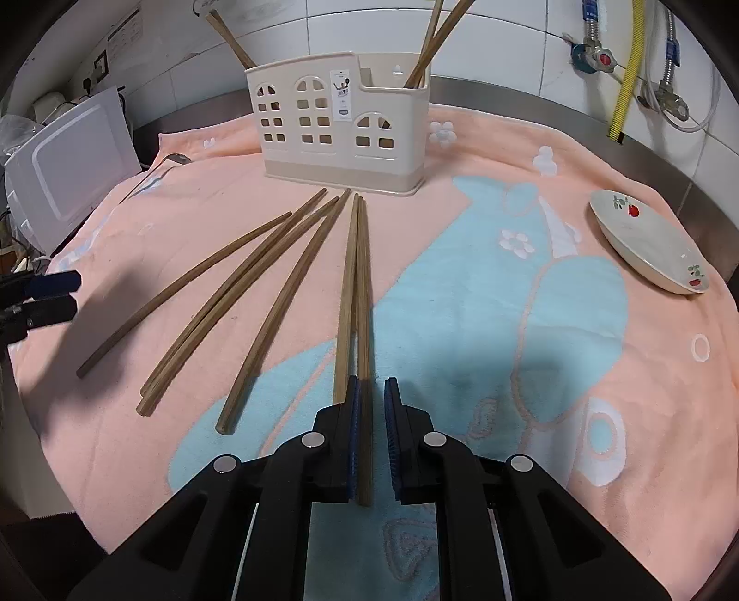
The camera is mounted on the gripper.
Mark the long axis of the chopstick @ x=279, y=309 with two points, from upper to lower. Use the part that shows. x=349, y=190 and x=220, y=433
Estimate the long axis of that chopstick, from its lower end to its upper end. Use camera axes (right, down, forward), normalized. x=0.24, y=-0.74, z=0.63
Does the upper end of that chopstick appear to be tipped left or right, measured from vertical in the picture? Right.
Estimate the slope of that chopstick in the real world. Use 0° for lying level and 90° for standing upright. 1°.
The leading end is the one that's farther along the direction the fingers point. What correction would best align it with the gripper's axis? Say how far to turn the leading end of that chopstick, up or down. Turn it down by 38°.
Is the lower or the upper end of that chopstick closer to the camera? Lower.
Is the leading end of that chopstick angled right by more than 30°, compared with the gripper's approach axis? No.
